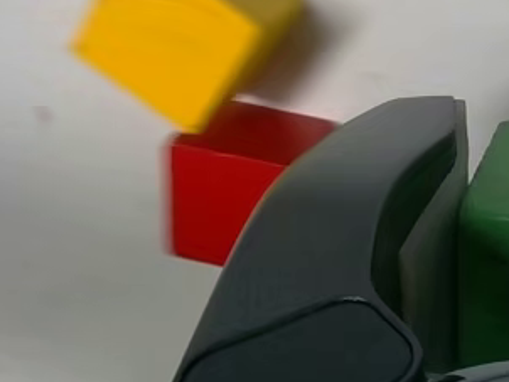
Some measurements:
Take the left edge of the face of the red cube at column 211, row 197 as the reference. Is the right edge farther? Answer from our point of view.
No.
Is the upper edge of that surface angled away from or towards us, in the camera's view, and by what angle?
27° towards.
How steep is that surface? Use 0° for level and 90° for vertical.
2°.
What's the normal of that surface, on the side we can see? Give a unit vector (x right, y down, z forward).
[-0.38, 0.40, -0.84]
